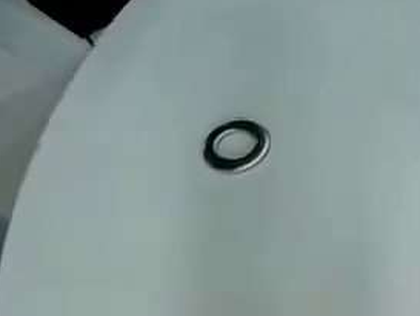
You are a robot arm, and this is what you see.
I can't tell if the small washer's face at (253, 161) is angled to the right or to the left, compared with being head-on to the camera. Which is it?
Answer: Left.
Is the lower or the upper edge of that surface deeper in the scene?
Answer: Upper.
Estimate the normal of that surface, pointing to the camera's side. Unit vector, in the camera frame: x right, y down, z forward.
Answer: (-0.25, -0.60, -0.76)
